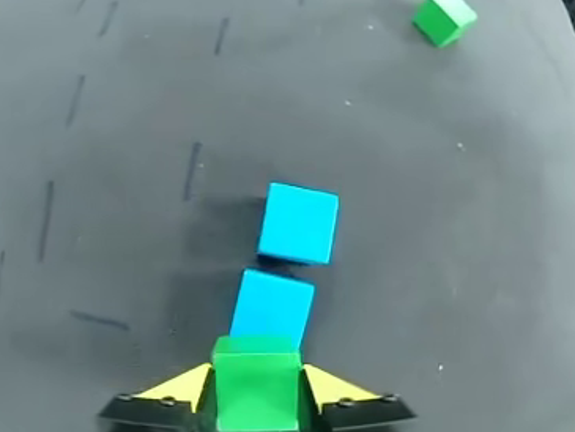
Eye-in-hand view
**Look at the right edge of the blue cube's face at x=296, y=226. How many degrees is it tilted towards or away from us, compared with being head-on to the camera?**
away by 8 deg

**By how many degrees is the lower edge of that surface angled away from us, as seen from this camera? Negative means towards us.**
-7

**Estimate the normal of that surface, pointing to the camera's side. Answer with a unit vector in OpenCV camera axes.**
x=0.11, y=-0.15, z=-0.98

